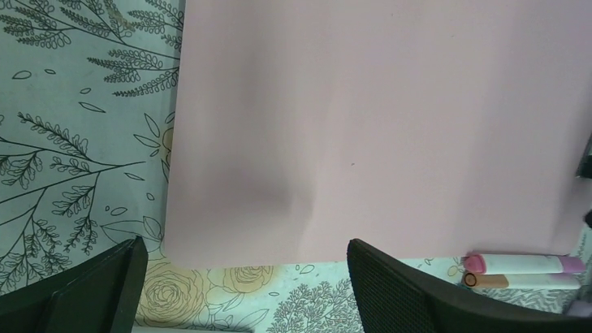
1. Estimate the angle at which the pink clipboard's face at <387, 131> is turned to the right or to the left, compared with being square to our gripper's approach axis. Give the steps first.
Normal (right, down, forward): [0.45, 0.22, -0.87]
Fingers: [-0.09, -0.70, 0.70]
Result: 23 degrees to the right
